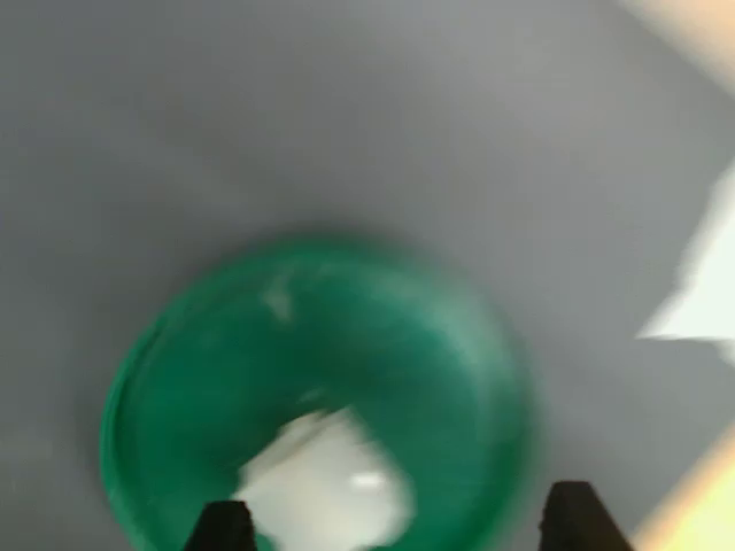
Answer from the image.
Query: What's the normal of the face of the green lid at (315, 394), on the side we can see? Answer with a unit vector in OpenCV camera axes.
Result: [0.09, 0.31, -0.95]
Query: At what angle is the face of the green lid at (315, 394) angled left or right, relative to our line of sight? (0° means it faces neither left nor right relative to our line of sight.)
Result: right by 1 degree
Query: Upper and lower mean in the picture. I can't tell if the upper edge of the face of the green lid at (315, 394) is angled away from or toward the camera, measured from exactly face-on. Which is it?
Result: toward
